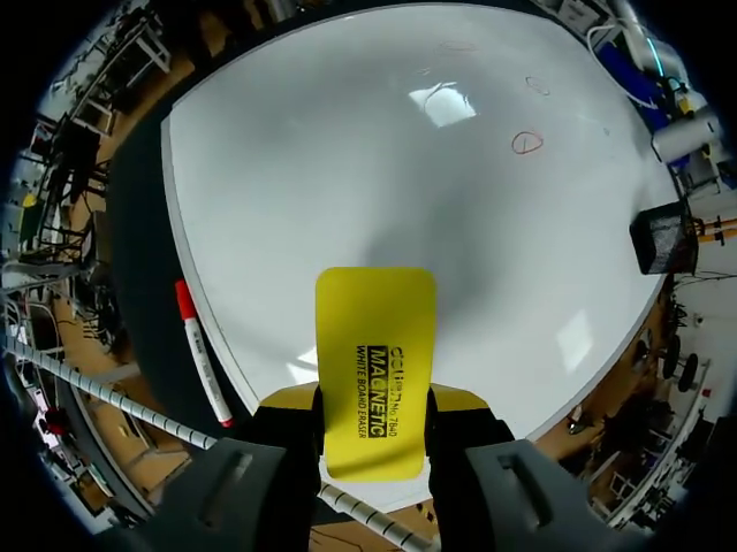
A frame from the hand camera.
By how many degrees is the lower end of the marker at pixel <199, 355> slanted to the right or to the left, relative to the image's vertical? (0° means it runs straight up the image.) To the right by 18 deg.
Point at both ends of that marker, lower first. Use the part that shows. <229, 426> and <181, 279>
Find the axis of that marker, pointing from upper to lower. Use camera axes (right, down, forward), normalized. x=0.28, y=0.96, z=-0.06
